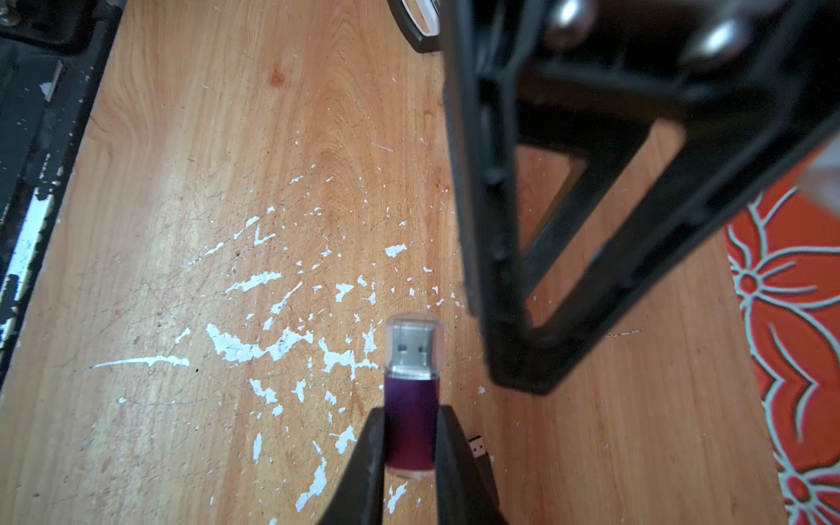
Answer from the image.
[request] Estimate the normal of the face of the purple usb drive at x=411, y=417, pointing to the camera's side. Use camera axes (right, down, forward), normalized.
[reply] x=0.06, y=-0.06, z=-1.00
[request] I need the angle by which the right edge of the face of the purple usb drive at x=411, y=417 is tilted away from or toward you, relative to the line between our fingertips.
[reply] 2° away.
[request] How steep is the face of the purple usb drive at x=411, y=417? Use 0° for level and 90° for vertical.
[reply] 18°.
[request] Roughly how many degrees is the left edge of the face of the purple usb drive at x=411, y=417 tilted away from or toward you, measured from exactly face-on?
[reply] 2° toward.
